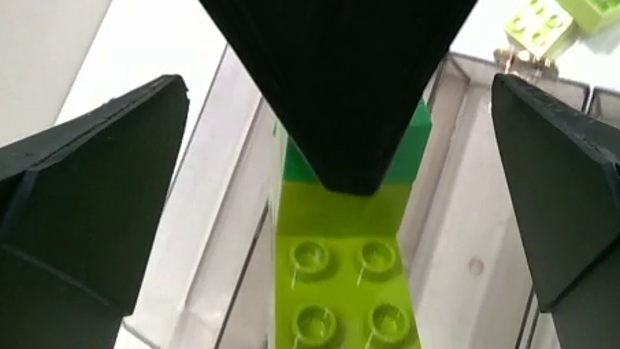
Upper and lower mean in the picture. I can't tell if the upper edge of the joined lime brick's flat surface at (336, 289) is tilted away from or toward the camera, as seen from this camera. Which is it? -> Away from the camera
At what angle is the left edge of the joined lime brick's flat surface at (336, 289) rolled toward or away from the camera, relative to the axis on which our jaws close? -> 7 degrees toward the camera
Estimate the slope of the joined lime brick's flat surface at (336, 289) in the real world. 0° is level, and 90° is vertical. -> 46 degrees
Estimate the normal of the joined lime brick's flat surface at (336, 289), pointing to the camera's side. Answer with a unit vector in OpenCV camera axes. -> (0.06, -0.65, -0.76)
